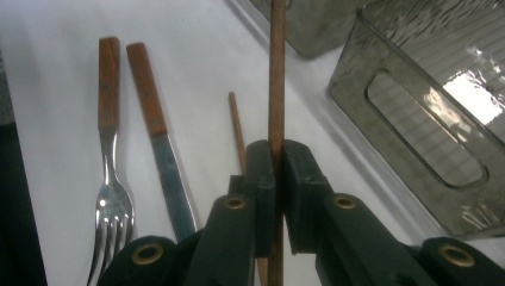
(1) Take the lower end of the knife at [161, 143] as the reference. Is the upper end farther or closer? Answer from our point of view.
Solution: Farther.
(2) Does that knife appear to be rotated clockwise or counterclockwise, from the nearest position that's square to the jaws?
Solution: Counterclockwise.
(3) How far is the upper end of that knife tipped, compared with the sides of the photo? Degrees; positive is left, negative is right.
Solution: 15
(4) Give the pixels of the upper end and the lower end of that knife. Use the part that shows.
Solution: [134, 43] and [187, 238]
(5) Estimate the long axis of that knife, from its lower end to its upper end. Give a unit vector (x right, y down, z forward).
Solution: [-0.36, -0.86, 0.36]
